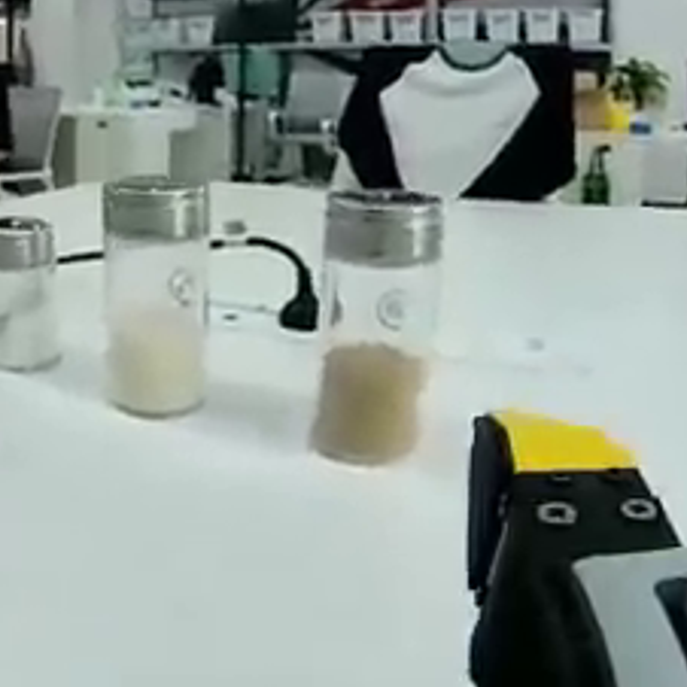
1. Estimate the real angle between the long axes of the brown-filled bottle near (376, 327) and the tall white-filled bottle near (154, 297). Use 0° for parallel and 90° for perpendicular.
3°
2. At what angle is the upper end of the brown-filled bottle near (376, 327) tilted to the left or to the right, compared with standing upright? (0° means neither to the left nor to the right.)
right by 1°
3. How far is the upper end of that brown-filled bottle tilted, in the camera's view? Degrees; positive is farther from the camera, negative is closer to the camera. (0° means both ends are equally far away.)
-21
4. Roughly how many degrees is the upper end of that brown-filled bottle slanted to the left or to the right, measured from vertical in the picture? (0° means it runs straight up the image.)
right by 6°
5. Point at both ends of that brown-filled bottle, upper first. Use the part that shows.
(388, 189) and (358, 464)
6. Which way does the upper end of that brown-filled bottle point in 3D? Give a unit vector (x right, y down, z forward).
x=0.08, y=-0.93, z=-0.37
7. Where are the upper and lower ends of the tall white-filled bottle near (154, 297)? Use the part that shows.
(148, 176) and (160, 418)
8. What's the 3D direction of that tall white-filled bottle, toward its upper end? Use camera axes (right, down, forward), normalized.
x=0.02, y=-0.92, z=-0.39
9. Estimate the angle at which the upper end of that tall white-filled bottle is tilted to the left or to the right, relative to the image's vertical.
left by 3°
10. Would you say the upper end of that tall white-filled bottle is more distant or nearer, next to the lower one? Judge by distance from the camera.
nearer
